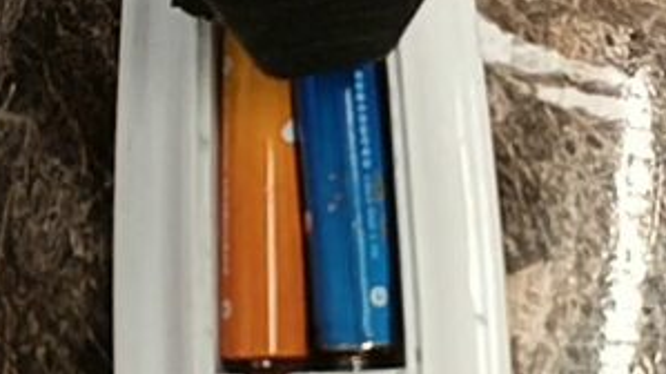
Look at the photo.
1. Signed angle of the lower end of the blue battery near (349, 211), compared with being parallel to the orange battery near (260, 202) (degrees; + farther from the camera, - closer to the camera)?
2
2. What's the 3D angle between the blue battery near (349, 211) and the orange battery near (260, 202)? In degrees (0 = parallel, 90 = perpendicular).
2°
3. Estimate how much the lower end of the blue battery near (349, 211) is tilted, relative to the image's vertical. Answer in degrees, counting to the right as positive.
4
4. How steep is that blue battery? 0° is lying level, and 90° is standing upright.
2°
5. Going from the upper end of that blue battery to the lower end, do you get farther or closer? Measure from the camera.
closer
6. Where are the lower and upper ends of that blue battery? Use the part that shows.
(359, 353) and (337, 70)
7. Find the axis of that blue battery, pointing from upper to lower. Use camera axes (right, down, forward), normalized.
[0.07, 0.97, -0.22]
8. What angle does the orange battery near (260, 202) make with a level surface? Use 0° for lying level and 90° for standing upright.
0°
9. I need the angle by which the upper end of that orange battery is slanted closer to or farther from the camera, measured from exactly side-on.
farther by 15°
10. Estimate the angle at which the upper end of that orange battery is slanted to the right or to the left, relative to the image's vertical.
left by 3°
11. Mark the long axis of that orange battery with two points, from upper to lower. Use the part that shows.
(251, 33) and (270, 370)
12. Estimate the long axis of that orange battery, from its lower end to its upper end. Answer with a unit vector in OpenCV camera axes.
[-0.08, -0.96, 0.25]
